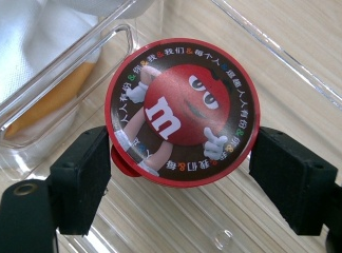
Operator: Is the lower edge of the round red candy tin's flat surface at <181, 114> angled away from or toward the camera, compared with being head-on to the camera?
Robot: toward the camera
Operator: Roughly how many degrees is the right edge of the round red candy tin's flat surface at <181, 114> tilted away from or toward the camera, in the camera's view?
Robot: away from the camera by 5 degrees
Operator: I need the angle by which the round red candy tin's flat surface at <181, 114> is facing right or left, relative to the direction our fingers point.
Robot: 0 degrees
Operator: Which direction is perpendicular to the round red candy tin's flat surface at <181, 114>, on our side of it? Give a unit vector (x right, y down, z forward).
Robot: x=0.05, y=-0.15, z=-0.99
